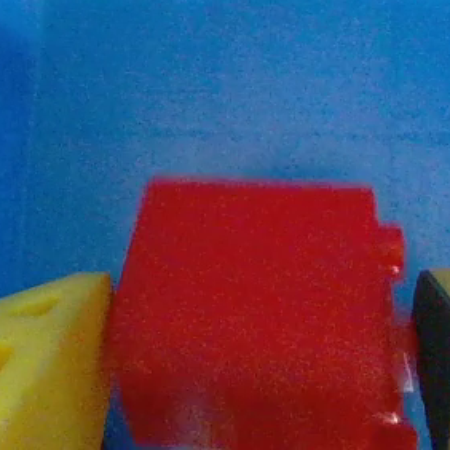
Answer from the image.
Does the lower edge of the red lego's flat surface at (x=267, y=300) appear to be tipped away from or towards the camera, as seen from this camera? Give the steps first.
Normal (right, down, forward): (-0.11, -0.52, -0.84)
Result: Towards the camera.
